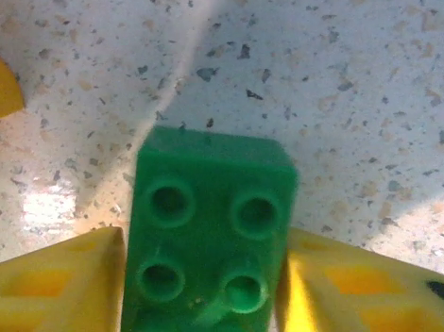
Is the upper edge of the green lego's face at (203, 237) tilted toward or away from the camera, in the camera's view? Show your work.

Normal (right, down, forward): [0.09, 0.30, -0.95]
Result: toward

